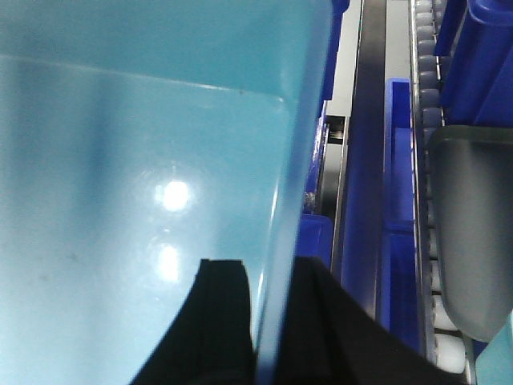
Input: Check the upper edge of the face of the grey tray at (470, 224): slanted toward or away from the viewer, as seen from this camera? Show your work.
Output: Normal (right, down, forward): x=-0.14, y=-0.57, z=-0.81
Result: Away from the viewer
